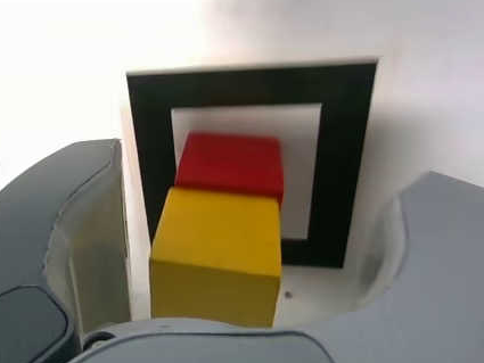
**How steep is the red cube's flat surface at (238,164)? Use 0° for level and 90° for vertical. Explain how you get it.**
Normal (right, down, forward): [0.11, -0.81, -0.57]
Up: [-0.03, 0.54, -0.84]
Result: 88 degrees

